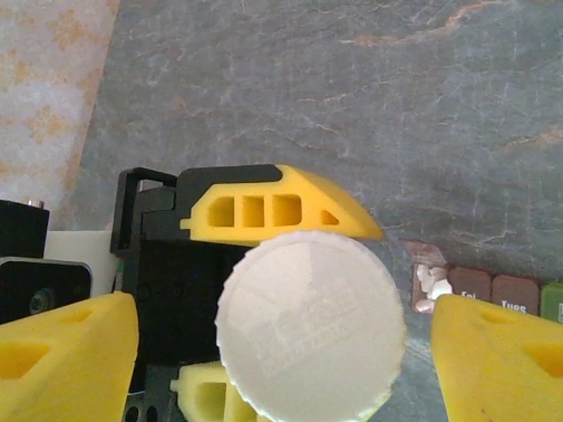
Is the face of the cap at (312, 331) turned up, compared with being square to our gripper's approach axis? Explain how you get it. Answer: Normal (right, down, forward): (-0.18, -0.12, -0.98)
Fingers: (0.00, -0.56, 0.83)
Result: yes
